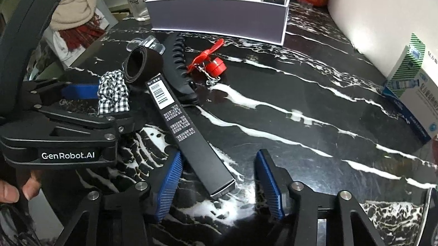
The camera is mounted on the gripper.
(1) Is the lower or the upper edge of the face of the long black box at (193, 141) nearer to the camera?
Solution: lower
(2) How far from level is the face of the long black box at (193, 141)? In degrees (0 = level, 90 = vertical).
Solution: 1 deg
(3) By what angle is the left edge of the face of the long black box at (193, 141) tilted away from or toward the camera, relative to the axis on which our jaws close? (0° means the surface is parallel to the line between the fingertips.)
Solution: away by 5 deg
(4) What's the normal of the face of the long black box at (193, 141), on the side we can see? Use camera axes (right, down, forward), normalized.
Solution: (-0.10, -0.50, -0.86)
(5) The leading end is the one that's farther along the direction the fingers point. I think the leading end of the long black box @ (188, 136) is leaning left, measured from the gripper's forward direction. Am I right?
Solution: yep
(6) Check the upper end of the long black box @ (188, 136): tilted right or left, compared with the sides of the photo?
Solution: left
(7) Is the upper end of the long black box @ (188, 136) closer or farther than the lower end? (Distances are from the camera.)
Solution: farther
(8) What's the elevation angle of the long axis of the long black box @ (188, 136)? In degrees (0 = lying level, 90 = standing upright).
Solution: 0 deg
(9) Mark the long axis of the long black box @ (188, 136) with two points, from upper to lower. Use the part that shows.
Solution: (153, 77) and (226, 193)
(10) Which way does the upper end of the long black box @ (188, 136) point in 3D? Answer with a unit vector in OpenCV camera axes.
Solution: (-0.55, -0.69, 0.47)
